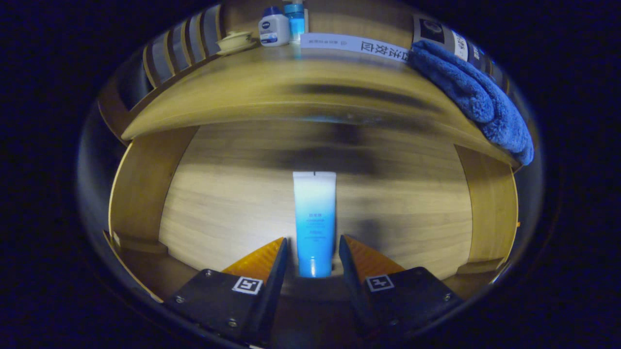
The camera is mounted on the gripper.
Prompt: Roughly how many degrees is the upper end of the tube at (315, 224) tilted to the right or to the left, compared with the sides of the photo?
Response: 1° right

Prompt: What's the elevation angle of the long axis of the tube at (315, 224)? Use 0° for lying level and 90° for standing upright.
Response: 1°

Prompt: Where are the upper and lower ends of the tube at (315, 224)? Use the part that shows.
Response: (316, 171) and (315, 278)

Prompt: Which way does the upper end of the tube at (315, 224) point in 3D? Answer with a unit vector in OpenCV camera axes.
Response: [0.02, -0.93, 0.38]

